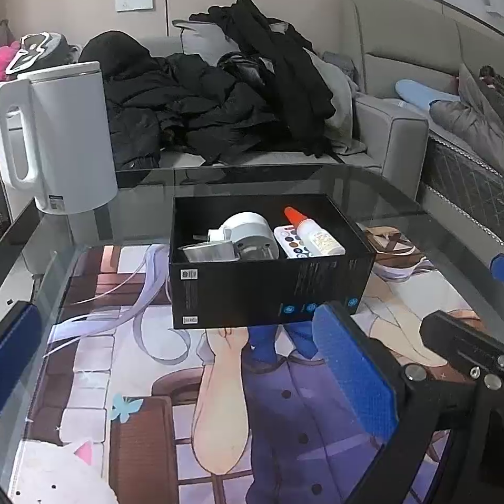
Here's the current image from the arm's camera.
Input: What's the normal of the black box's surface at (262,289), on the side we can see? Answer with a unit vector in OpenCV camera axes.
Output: (0.18, 0.57, -0.80)
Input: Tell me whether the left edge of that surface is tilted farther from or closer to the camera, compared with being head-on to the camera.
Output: Closer to the camera
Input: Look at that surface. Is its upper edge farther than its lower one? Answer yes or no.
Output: No
